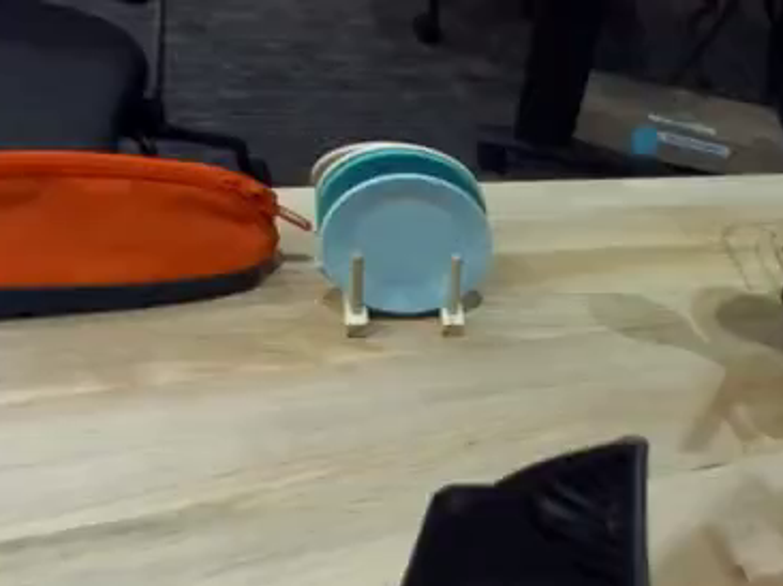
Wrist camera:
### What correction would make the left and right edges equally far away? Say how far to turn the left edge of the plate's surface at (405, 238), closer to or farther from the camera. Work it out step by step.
Normal (right, down, forward): (0.10, 0.63, -0.77)
Result: Turn it farther from the camera by 8°.

